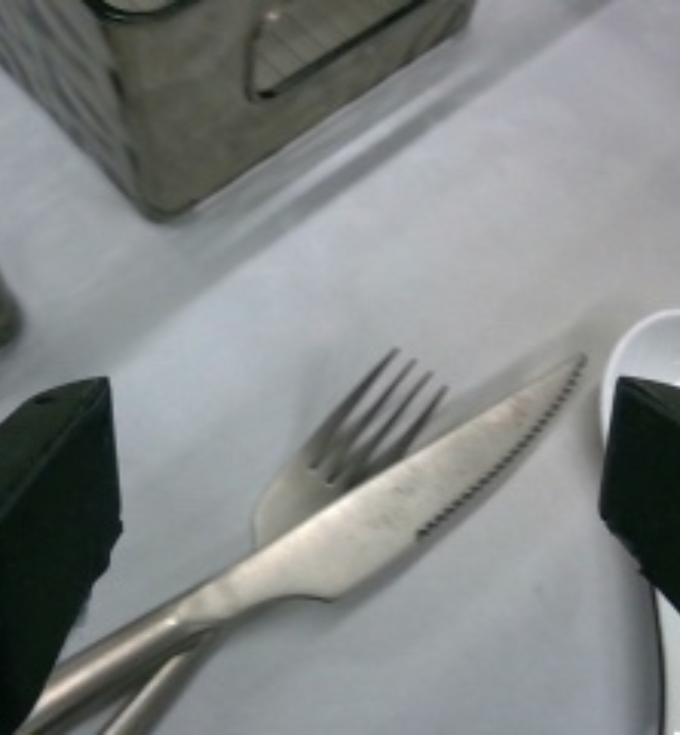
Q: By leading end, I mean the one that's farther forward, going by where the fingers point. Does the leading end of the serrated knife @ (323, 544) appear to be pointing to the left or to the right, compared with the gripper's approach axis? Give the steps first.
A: Ends: right (602, 383); left (16, 720)
Axis, left to right (right, down, forward): (0.86, -0.45, 0.23)
Fingers: (-0.04, -0.32, 0.95)
Result: to the right
